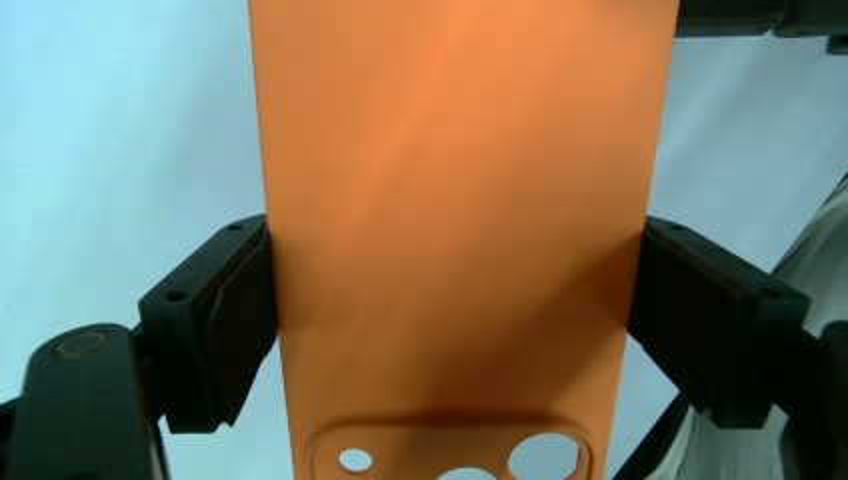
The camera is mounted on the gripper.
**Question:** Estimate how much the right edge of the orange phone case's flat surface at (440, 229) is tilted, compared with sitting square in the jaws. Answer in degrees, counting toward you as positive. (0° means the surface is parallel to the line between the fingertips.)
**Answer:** -1

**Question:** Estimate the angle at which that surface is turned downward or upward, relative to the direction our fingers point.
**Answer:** 2 degrees up.

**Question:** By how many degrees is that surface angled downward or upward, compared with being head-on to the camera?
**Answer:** 14 degrees down.

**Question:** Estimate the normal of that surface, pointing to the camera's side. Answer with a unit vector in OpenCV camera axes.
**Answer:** (0.01, 0.26, -0.96)

